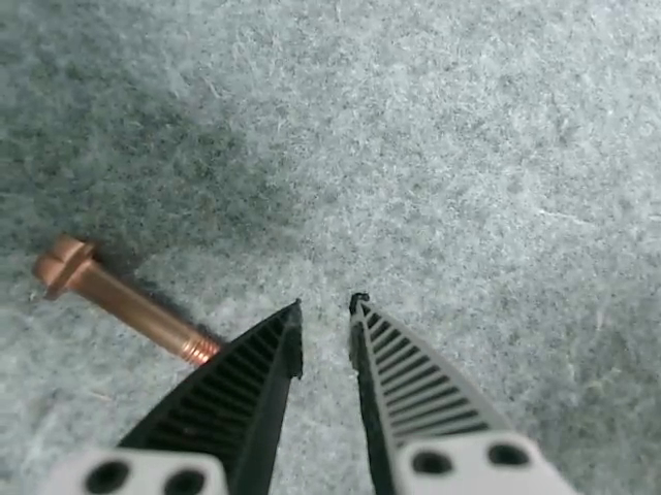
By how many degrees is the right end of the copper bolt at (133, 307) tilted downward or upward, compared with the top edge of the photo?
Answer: Down by 33°.
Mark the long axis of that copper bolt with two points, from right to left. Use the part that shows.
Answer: (213, 359) and (45, 250)
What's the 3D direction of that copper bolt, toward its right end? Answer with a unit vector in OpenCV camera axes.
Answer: [0.76, 0.60, 0.25]
